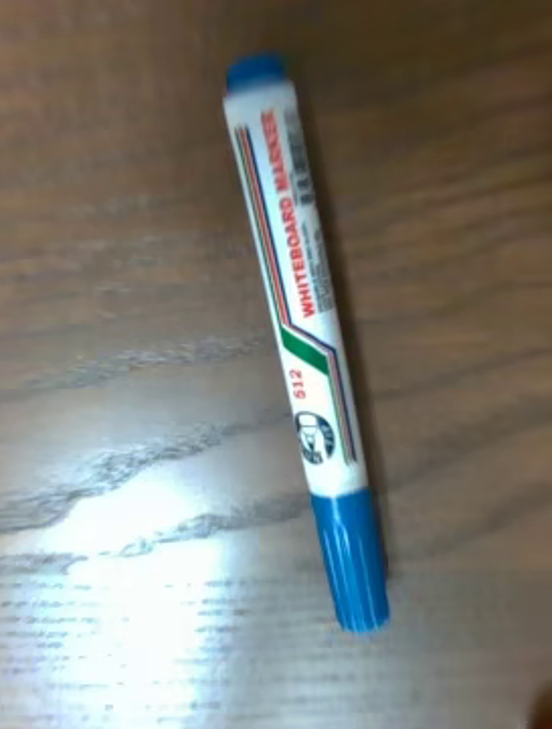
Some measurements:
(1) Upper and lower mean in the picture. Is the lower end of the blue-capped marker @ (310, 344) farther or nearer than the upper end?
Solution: Farther
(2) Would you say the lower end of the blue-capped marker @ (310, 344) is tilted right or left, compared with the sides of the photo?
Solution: Right
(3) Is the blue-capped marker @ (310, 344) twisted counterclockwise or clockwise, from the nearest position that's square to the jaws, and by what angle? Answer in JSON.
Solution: {"direction": "counterclockwise", "degrees": 13}
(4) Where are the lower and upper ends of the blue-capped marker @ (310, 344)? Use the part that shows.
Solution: (370, 630) and (249, 57)
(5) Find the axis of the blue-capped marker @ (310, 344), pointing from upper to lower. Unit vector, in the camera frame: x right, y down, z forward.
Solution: [0.21, 0.95, 0.23]
